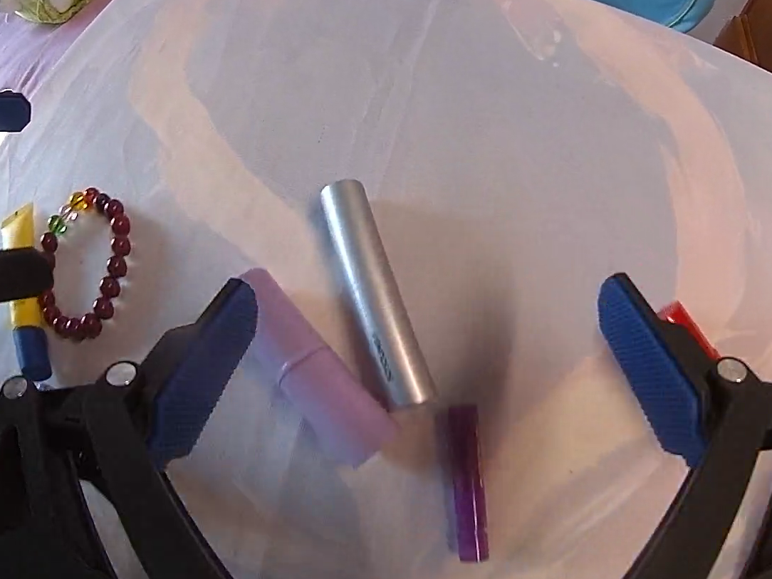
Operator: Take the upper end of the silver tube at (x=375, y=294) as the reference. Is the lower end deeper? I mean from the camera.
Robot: No.
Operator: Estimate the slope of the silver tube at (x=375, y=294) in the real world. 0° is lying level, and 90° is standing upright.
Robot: 0°.
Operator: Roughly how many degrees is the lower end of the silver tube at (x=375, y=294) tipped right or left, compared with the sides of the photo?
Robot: Right by 19°.
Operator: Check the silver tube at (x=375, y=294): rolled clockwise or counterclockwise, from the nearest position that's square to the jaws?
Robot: Counterclockwise.
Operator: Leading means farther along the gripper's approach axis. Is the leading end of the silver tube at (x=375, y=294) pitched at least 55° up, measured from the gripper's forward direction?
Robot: No.
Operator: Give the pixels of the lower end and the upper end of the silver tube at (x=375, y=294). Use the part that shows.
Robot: (x=417, y=405) and (x=338, y=180)
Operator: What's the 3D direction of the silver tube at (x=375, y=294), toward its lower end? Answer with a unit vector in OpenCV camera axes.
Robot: (0.32, 0.91, -0.27)
